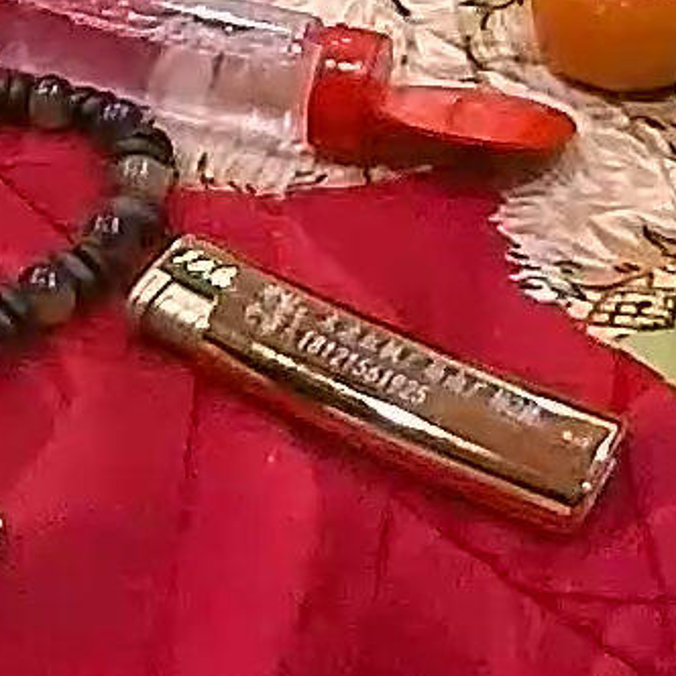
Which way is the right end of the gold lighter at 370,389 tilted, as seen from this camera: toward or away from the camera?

toward

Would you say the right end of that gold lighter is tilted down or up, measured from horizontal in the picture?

down

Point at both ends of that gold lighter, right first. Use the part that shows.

606,489 and 140,273

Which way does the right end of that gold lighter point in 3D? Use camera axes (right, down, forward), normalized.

[0.85, 0.43, -0.31]

